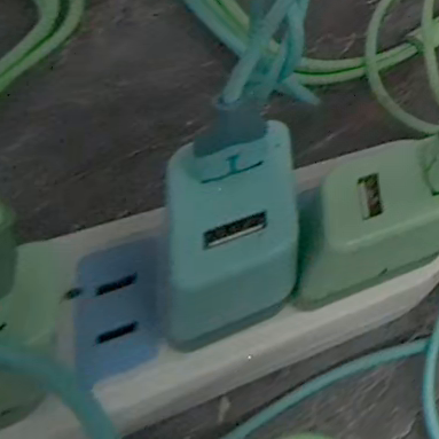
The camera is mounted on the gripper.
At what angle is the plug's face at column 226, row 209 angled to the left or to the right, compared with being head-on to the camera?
Left by 2 degrees.
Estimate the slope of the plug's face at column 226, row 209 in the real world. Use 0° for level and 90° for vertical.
7 degrees.
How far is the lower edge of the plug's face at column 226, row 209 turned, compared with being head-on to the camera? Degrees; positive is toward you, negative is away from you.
21
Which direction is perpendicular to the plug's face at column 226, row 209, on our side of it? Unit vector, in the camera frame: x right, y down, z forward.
(-0.03, -0.36, -0.93)
